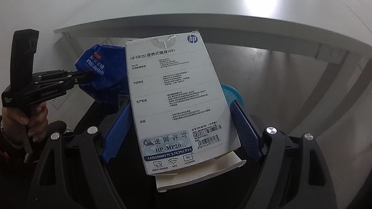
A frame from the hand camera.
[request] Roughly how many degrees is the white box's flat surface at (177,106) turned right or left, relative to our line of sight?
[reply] 4° right.
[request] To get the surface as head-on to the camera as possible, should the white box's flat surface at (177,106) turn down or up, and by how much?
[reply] Turn it 10° down.
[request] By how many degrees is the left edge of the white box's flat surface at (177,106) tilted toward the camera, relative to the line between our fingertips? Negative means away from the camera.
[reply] 5
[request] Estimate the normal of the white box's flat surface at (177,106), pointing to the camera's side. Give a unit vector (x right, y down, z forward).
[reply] (0.12, -0.20, -0.97)
